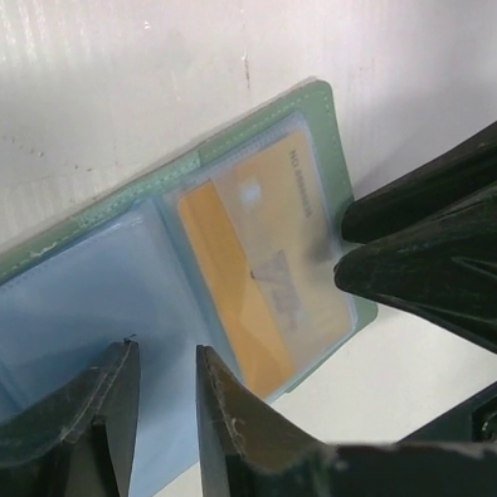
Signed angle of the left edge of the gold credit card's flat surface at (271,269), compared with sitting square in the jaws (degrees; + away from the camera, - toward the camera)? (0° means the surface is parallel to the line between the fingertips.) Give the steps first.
Normal (right, down, forward): x=0.60, y=0.16, z=-0.78
Line between the fingertips: x=0.99, y=0.01, z=0.12
Result: -30

